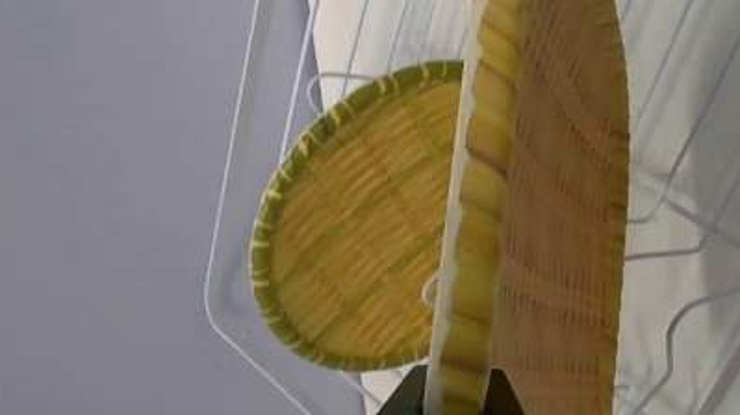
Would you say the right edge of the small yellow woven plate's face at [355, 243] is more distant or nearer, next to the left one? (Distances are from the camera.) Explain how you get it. Normal (right, down, forward): x=0.44, y=0.47, z=-0.76
Result: More distant.
